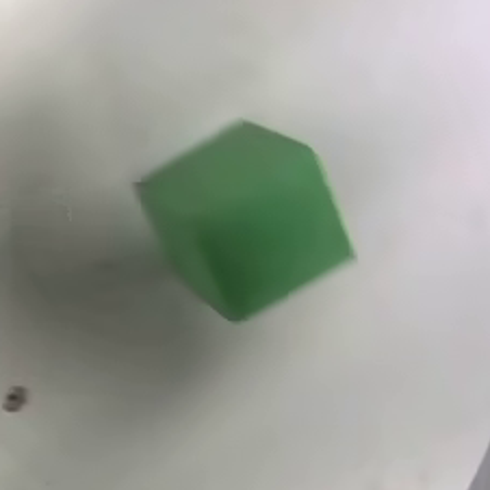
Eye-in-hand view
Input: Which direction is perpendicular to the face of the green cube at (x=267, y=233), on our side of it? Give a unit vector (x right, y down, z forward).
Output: x=0.48, y=0.32, z=-0.82
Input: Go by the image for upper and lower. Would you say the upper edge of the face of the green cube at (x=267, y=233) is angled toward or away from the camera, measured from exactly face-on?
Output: Toward
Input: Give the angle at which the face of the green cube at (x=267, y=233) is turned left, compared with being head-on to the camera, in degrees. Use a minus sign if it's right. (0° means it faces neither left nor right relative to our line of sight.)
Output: -31
